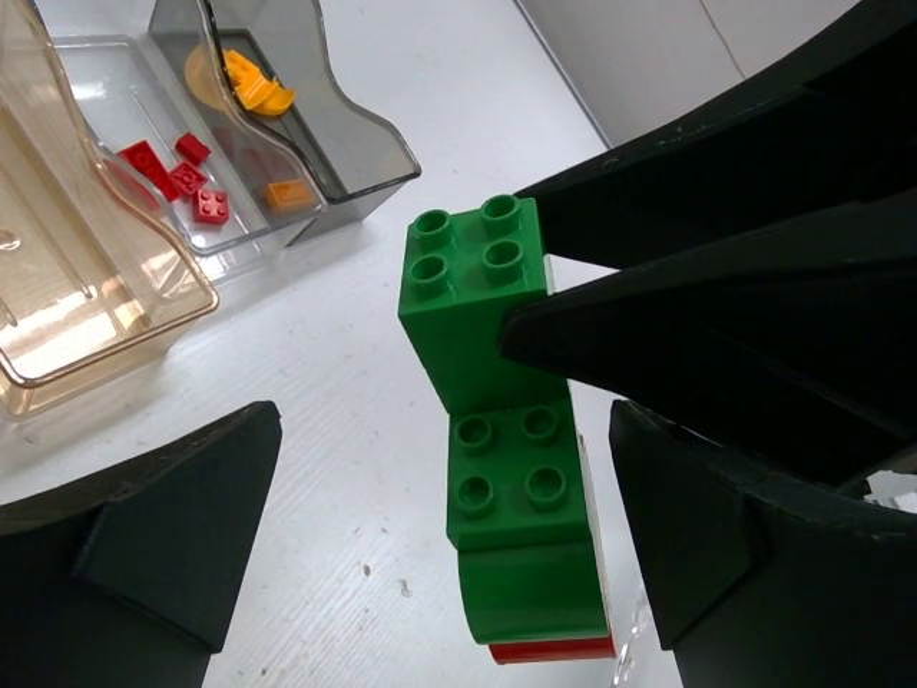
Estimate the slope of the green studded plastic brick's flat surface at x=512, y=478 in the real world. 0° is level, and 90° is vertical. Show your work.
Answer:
Normal (right, down, forward): (-0.27, -0.62, -0.73)
Up: (0.63, -0.32, -0.70)
Result: 57°.
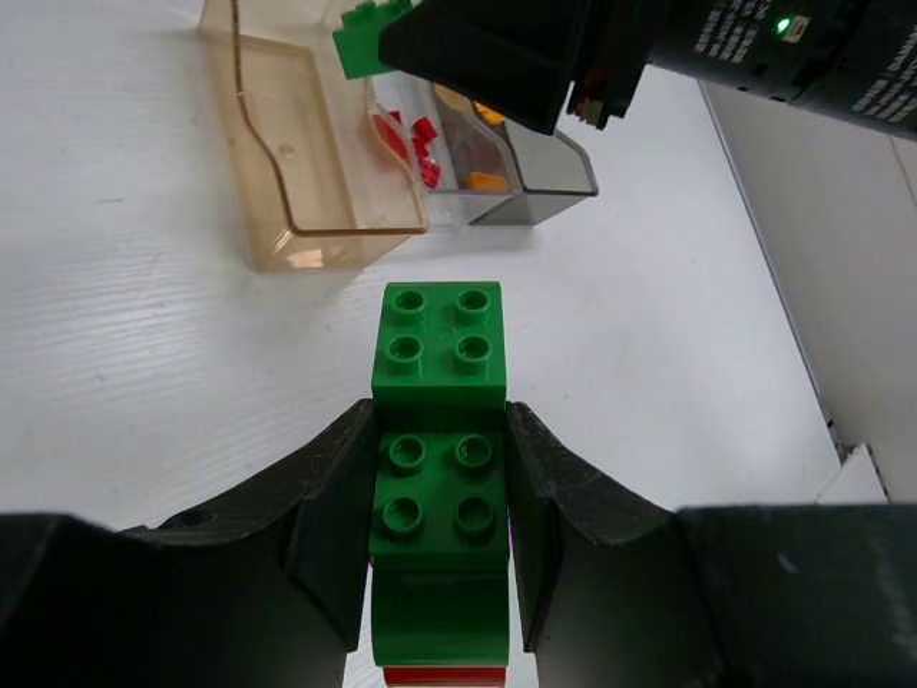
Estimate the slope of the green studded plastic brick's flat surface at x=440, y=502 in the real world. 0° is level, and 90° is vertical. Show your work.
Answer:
Normal (right, down, forward): (0.02, -0.65, -0.76)
Up: (0.59, -0.24, -0.77)
Result: 41°.
